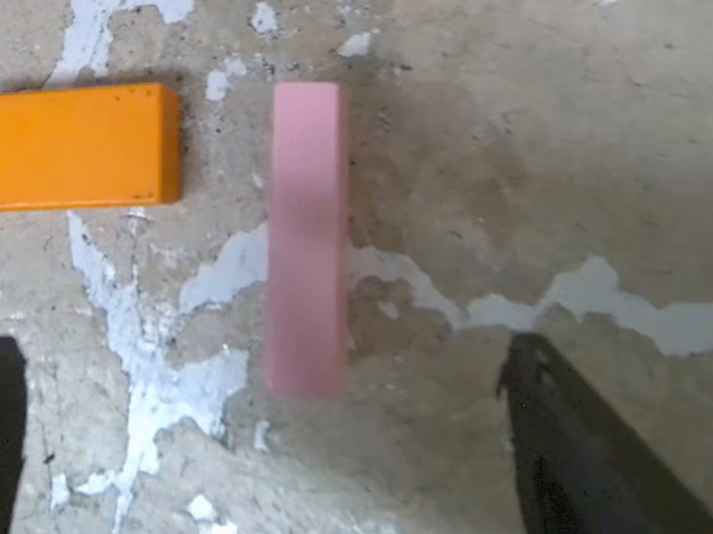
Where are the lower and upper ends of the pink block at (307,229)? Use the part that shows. (304,396) and (309,82)
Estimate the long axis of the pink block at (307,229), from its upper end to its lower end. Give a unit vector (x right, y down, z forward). x=-0.02, y=1.00, z=0.09
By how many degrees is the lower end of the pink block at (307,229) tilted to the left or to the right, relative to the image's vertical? to the left by 1°
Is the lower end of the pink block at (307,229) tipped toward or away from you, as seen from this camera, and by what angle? away from me by 3°
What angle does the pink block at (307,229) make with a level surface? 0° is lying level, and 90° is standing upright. 0°
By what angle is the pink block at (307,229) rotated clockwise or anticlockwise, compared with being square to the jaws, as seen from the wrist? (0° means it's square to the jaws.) clockwise by 3°
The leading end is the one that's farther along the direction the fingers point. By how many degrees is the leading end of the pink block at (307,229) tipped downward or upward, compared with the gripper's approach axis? upward by 48°
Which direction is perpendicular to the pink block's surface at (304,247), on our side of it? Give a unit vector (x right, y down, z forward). x=-0.08, y=0.08, z=-0.99
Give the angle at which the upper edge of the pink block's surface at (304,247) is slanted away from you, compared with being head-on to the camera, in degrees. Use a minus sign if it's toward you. -3
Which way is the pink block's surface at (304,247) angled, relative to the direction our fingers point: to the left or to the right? to the left
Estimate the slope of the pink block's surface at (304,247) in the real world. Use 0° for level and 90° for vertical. 1°
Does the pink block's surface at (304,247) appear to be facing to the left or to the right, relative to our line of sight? to the left
